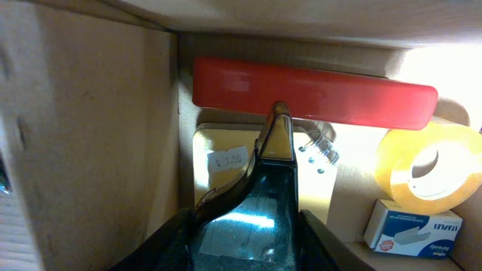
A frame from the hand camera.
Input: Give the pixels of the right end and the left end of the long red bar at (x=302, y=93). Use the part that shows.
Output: (x=434, y=111) and (x=193, y=79)
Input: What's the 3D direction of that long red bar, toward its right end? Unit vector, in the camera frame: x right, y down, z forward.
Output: x=0.99, y=0.14, z=-0.03
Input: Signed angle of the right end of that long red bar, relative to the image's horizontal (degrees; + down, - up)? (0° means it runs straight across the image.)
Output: 8
